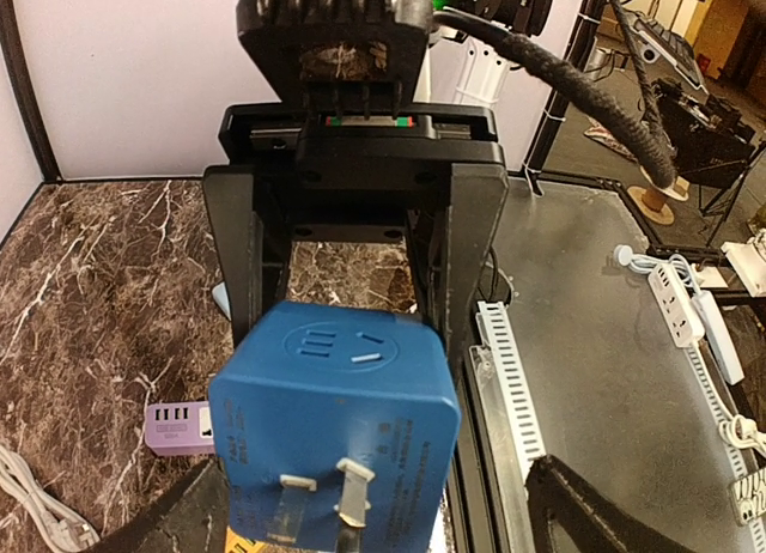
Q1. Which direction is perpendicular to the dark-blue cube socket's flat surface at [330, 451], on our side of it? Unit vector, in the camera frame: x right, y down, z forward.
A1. (-0.02, 0.22, -0.98)

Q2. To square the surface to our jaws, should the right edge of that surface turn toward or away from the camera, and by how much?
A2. turn it 2 degrees away from the camera

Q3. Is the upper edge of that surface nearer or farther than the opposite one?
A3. nearer

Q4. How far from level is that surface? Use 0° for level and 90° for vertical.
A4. 54 degrees

